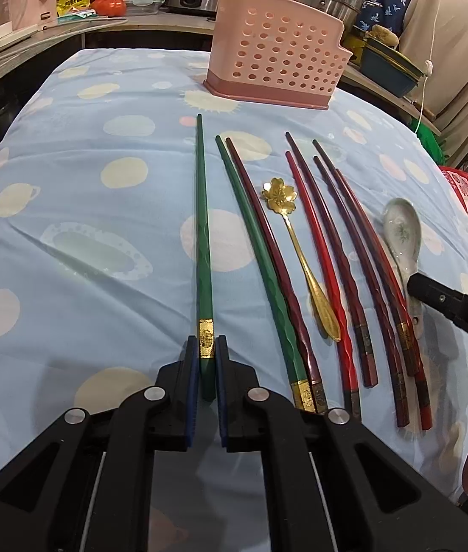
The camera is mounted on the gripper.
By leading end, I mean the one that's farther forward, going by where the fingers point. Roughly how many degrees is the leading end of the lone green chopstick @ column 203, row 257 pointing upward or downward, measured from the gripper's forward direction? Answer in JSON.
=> {"direction": "up", "degrees": 47}
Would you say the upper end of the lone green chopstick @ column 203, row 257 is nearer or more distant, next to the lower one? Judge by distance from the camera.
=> More distant.
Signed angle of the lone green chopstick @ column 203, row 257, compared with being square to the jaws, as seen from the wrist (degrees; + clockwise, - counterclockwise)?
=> -3
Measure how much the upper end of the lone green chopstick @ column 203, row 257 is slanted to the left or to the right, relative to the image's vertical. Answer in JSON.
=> {"direction": "left", "degrees": 2}
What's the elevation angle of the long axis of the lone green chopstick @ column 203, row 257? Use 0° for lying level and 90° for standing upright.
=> 0 deg.
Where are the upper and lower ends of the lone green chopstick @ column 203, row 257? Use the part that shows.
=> column 198, row 114 and column 207, row 401
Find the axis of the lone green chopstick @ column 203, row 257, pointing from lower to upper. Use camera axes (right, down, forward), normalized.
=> (-0.08, -0.89, 0.45)
